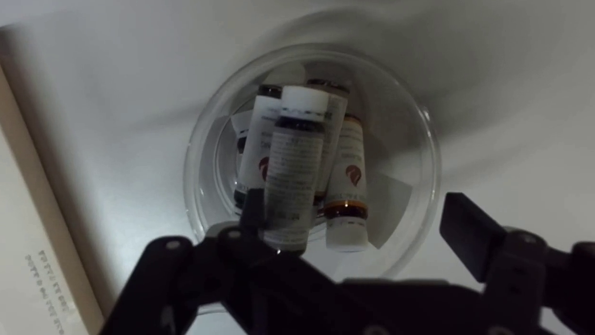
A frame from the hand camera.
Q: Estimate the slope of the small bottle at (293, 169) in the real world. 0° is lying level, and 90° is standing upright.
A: 2°
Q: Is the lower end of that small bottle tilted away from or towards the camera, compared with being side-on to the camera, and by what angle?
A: away by 4°
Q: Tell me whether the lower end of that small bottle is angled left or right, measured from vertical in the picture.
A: left
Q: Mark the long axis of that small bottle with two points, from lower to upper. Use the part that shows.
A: (280, 252) and (305, 87)
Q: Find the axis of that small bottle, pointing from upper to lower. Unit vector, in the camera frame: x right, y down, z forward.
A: x=-0.15, y=0.99, z=0.05
